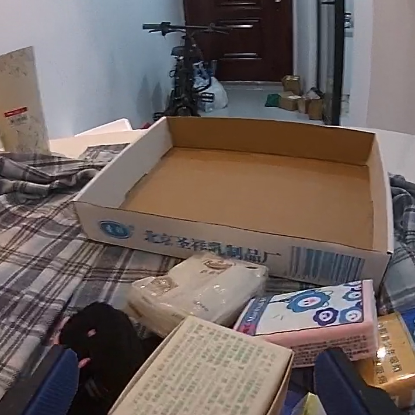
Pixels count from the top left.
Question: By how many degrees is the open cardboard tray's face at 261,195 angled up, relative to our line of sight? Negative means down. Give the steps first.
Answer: Normal (right, down, forward): (-0.09, -0.81, -0.58)
Result: 56

